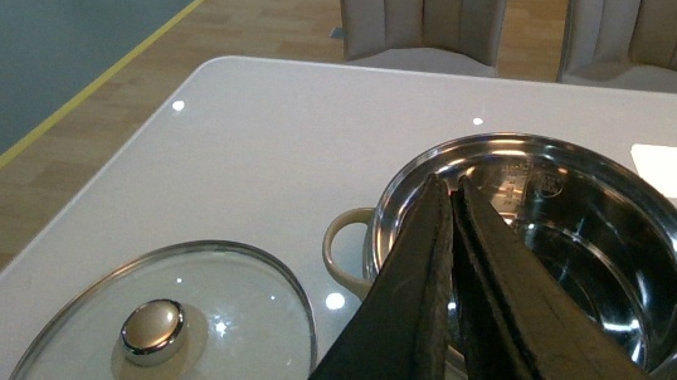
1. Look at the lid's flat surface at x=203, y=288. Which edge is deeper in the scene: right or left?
left
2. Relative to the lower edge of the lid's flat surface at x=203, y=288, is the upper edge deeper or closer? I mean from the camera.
deeper
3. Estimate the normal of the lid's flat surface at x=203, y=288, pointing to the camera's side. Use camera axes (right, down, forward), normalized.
(-0.07, -0.73, -0.68)
